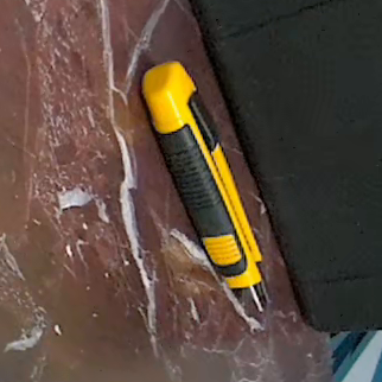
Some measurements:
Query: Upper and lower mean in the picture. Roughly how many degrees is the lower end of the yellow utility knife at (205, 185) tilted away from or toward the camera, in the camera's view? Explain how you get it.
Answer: Ends: lower (256, 309); upper (156, 67)
Axis, upper to lower (right, down, forward): (0.31, 0.81, 0.50)
Result: Away from the camera by 30°.
